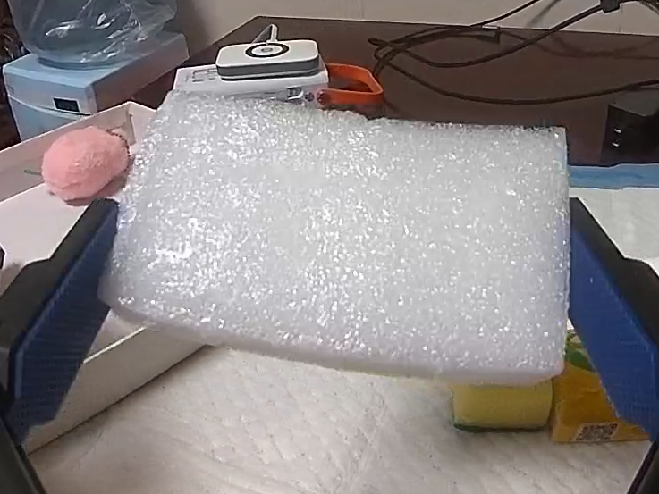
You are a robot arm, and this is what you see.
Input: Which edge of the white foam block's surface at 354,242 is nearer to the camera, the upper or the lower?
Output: the lower edge
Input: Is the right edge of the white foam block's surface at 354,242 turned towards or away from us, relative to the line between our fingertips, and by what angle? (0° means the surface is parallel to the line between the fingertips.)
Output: 3° towards us
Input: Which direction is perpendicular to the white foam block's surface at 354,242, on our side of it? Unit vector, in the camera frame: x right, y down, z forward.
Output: [-0.06, -0.28, -0.96]
